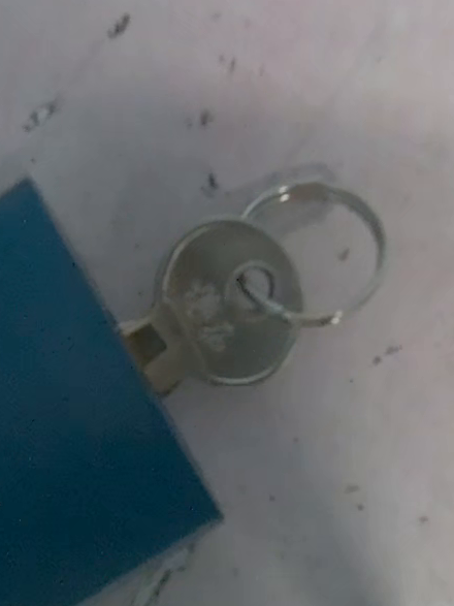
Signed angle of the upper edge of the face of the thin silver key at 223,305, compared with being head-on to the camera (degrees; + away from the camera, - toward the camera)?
4

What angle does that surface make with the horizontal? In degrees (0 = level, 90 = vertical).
9°

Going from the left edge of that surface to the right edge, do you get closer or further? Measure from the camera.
further

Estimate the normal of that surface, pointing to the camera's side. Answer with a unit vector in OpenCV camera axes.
(0.23, -0.06, -0.97)

